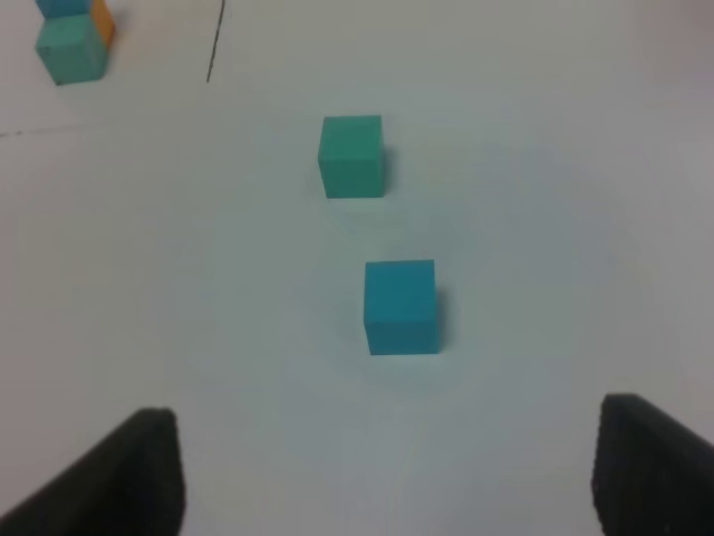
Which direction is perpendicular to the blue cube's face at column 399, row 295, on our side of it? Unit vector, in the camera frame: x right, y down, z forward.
[-0.12, -0.53, -0.84]
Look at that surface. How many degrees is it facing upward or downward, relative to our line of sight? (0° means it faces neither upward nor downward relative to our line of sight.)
Up by 29 degrees.
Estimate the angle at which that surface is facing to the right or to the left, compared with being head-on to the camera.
Left by 4 degrees.
